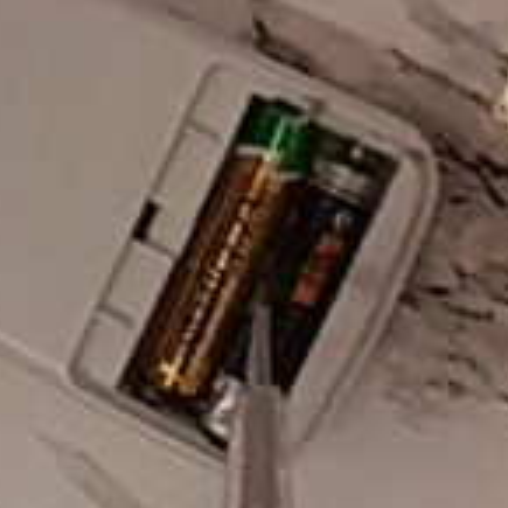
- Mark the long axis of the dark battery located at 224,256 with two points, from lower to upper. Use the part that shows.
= 157,405 and 291,106
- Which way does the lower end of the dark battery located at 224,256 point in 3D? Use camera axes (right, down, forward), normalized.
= (-0.41, 0.91, 0.12)
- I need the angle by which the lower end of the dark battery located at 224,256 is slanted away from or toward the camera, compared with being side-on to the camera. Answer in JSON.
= {"direction": "away", "degrees": 8}
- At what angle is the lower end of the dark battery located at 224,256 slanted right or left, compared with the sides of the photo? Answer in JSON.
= {"direction": "left", "degrees": 24}
